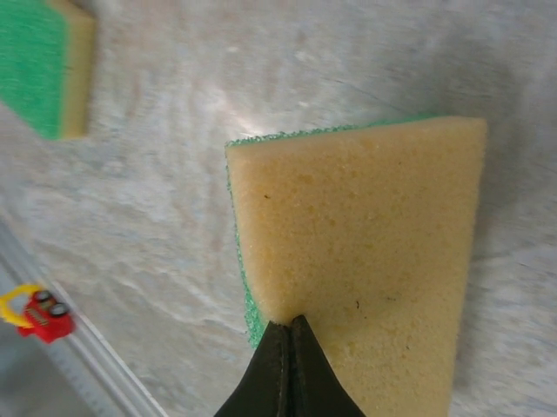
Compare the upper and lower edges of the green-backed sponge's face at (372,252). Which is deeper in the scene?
Lower.
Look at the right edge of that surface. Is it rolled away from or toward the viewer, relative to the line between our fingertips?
Away.
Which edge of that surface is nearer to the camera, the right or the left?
Left.
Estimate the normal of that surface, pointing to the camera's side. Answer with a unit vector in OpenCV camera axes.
[0.38, 0.28, -0.88]
